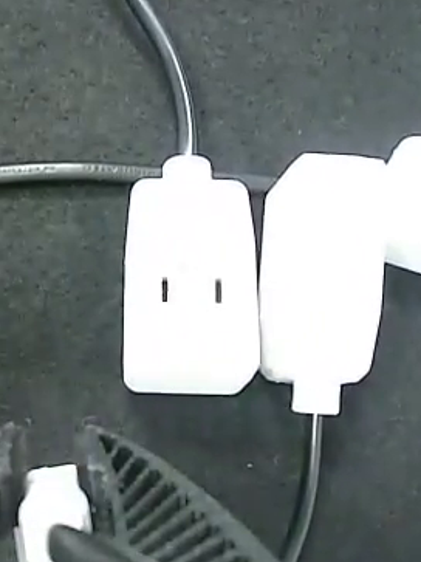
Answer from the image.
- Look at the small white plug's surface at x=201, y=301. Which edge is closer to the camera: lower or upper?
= Lower.
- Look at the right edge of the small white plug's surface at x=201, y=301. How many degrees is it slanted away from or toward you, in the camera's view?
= Away by 7 degrees.
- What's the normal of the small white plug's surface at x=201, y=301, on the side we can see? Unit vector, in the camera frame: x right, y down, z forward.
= [0.13, -0.33, -0.93]
